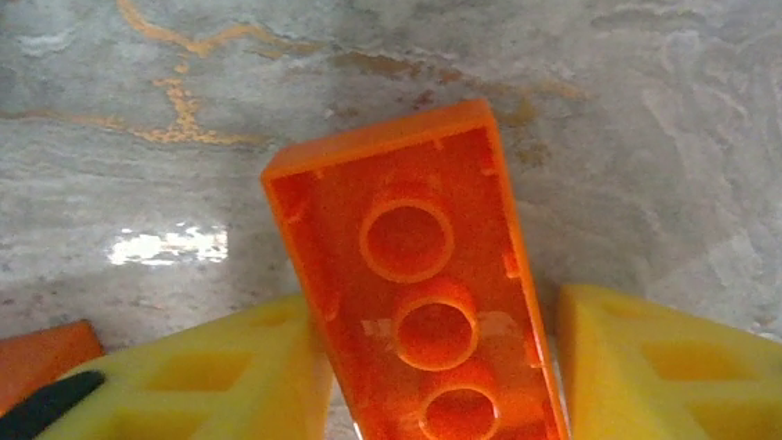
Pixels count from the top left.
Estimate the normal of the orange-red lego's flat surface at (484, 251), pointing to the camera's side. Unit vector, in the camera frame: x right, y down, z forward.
[-0.08, 0.49, -0.87]
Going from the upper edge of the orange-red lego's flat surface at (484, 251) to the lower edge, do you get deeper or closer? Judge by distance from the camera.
Deeper
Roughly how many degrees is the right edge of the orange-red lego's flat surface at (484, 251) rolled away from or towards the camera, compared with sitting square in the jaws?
0°
